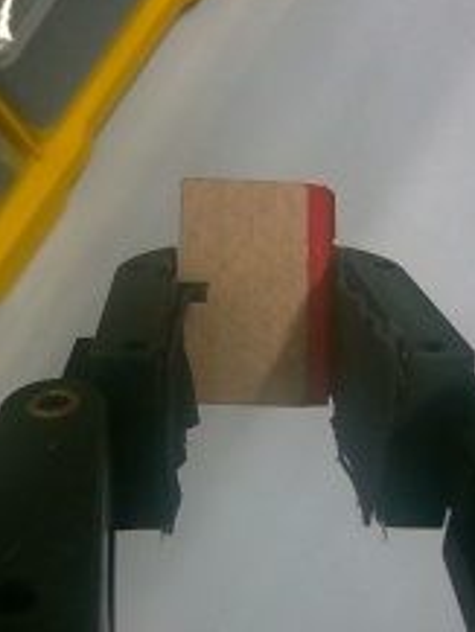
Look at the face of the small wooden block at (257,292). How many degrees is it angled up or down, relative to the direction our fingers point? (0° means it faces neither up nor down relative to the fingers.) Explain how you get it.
Normal (right, down, forward): [0.07, 0.02, -1.00]
Fingers: [-0.06, -0.35, 0.93]
Result: 19 degrees up

